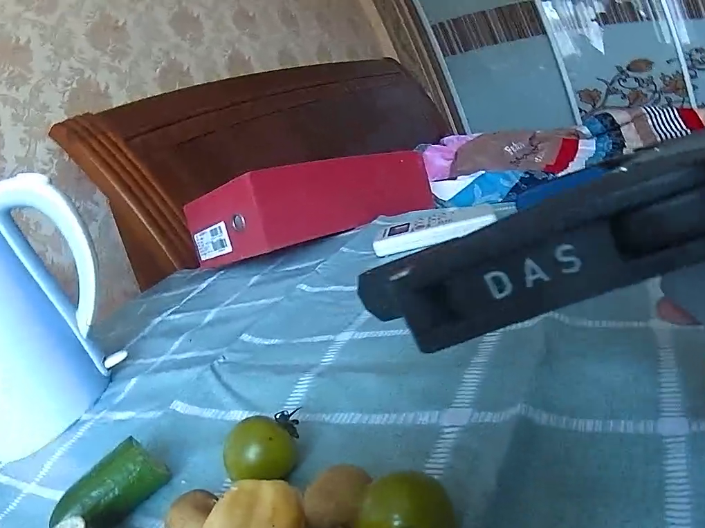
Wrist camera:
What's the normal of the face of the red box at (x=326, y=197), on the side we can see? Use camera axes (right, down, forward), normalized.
x=0.67, y=-0.04, z=-0.74
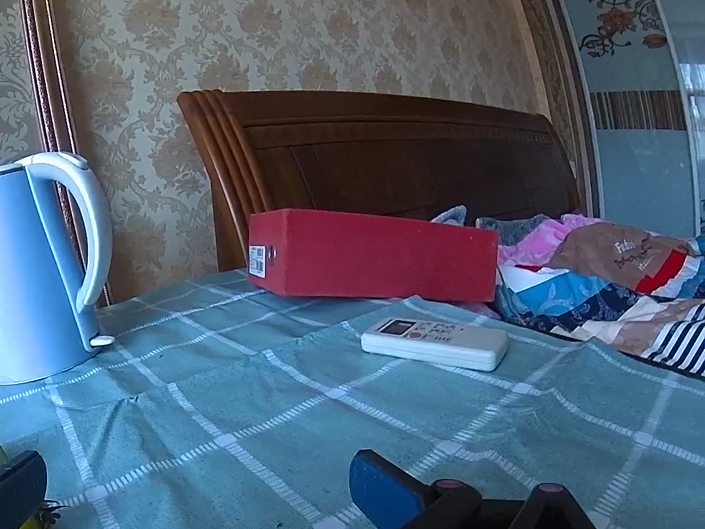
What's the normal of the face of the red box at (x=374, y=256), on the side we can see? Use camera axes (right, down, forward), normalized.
x=0.40, y=0.12, z=-0.91
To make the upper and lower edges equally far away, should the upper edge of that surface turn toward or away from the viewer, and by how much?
turn it away from the viewer by 7°
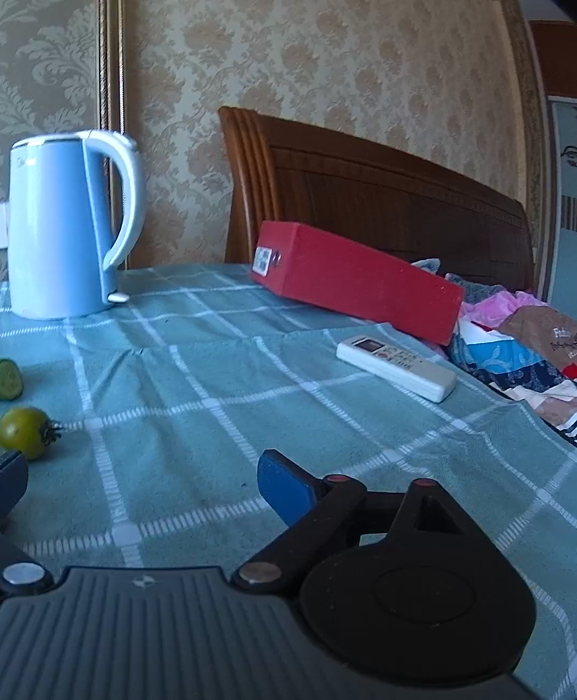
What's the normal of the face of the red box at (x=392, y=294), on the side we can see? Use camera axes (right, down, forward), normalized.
x=0.29, y=0.33, z=-0.90
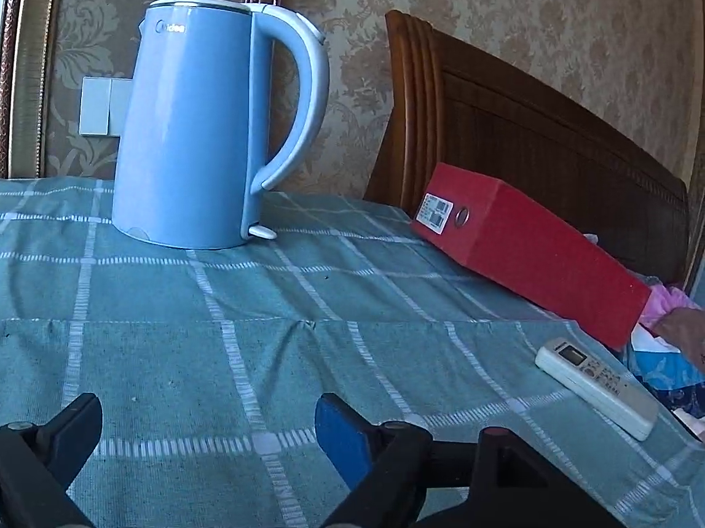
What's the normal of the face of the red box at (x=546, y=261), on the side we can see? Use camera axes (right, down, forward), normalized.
x=0.14, y=0.35, z=-0.93
